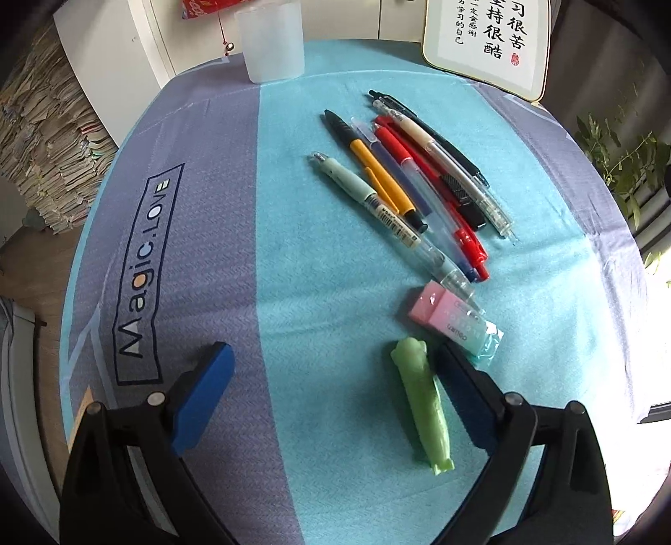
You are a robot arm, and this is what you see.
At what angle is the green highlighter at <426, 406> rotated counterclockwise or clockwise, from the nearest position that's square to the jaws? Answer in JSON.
{"direction": "CCW", "degrees": 19}
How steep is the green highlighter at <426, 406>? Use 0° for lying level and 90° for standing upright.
2°
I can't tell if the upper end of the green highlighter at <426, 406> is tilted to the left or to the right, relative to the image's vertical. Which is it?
left
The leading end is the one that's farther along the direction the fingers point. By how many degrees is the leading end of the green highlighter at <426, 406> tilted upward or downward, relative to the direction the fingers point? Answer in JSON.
{"direction": "up", "degrees": 54}
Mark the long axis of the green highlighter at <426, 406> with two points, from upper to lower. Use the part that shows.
<405, 338> and <443, 472>
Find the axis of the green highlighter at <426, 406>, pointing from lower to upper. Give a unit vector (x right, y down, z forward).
(-0.26, -0.90, 0.35)
